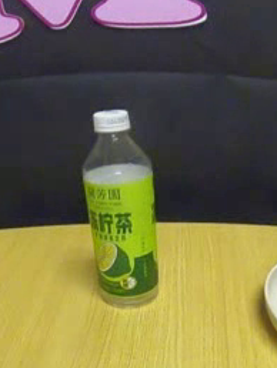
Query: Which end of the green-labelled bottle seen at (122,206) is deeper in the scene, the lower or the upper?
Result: the lower end
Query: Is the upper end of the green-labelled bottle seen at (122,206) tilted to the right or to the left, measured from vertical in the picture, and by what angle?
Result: to the left by 6°
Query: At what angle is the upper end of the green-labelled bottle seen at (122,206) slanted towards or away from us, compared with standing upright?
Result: away from us by 8°
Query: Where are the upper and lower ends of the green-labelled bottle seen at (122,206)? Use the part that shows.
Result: (110,110) and (132,302)
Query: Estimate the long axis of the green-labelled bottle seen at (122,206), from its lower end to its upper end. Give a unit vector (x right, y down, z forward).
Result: [-0.08, -0.98, -0.20]
